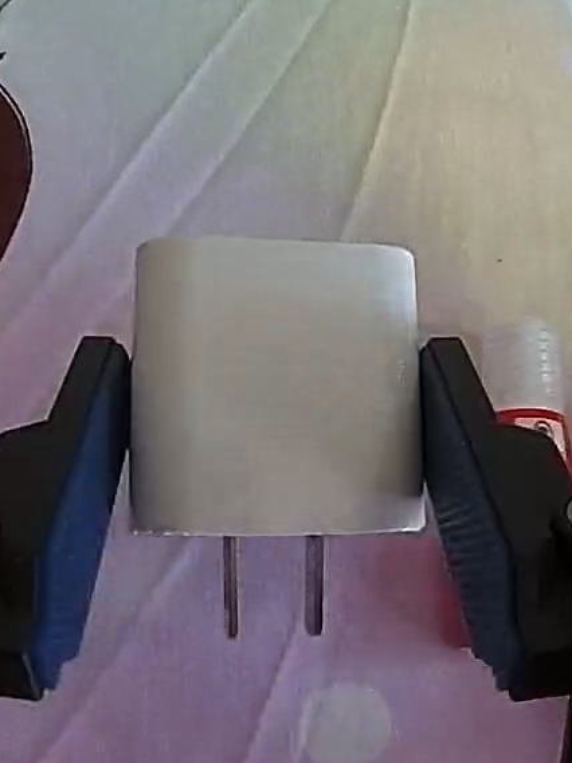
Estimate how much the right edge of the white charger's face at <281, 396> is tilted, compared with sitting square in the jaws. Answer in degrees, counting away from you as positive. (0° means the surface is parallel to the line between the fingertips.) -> 6
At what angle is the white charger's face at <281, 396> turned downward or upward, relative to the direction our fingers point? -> 41° up.
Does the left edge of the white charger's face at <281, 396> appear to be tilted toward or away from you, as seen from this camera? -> Toward.
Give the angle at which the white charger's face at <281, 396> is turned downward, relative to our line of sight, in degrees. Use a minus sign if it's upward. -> -9
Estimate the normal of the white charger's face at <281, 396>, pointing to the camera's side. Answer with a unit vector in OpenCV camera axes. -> x=0.15, y=-0.17, z=-0.97
